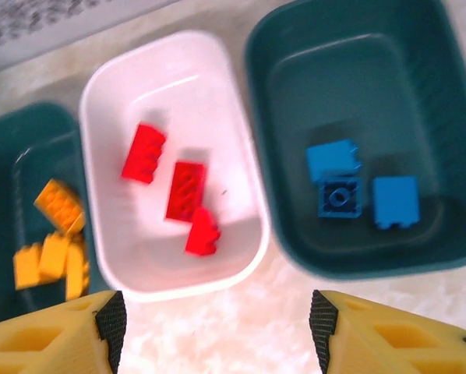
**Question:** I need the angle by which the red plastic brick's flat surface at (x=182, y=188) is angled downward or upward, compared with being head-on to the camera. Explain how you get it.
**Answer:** Normal (right, down, forward): x=-0.21, y=-0.10, z=-0.97
Result: Up by 6°.

